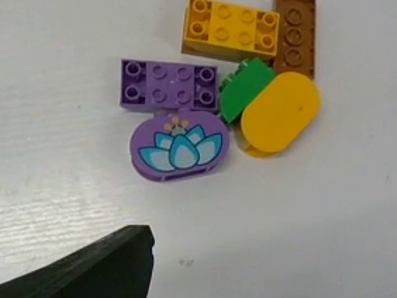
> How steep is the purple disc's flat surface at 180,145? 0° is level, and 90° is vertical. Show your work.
Normal (right, down, forward): (0.10, -0.16, -0.98)
Up: (0.10, -0.16, -0.98)
Result: 0°
